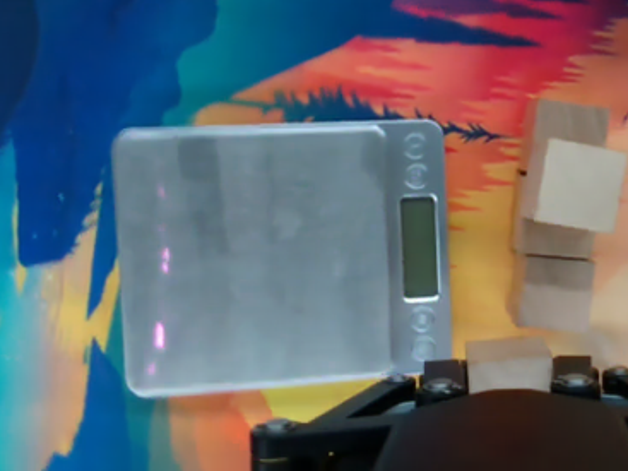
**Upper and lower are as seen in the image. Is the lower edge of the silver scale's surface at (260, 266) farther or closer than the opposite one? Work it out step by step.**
Normal (right, down, forward): (-0.10, 0.11, -0.99)
Result: Farther.

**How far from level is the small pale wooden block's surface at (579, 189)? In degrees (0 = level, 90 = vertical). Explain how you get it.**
Normal (right, down, forward): (-0.08, 0.10, -0.99)
Up: (-0.10, 0.12, -0.99)
Result: 1 degree.

